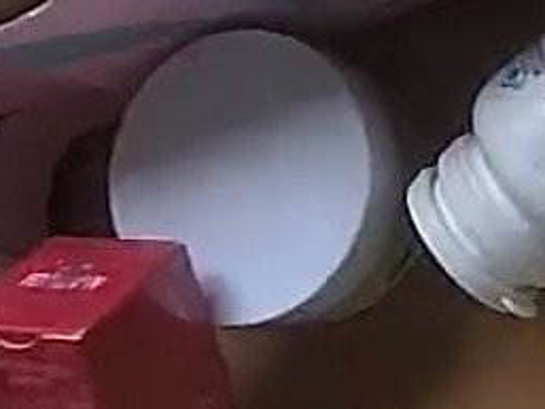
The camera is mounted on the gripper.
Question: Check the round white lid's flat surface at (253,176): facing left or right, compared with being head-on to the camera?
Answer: Left.

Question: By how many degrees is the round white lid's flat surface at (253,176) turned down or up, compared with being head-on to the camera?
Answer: 6 degrees up.

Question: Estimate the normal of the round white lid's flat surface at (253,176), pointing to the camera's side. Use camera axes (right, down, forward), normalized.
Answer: (-0.45, -0.07, -0.89)

